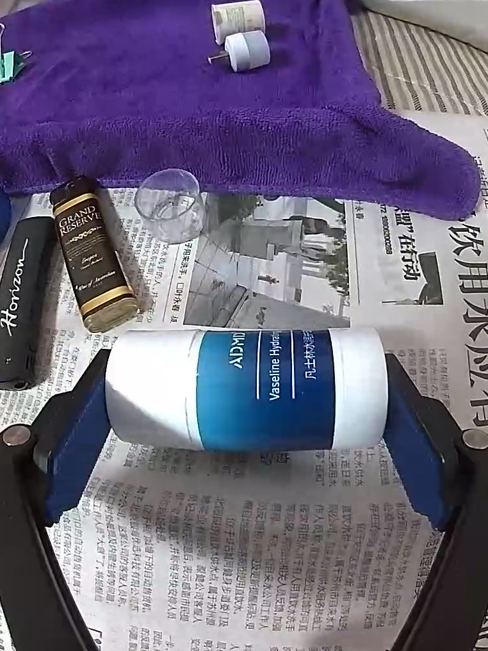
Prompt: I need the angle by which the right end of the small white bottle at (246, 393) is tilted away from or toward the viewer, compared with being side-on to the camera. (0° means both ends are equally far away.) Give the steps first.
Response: Ends: right (387, 389); left (105, 385)
Axis, left to right (right, down, forward): [0.99, 0.00, -0.11]
Result: toward by 7°

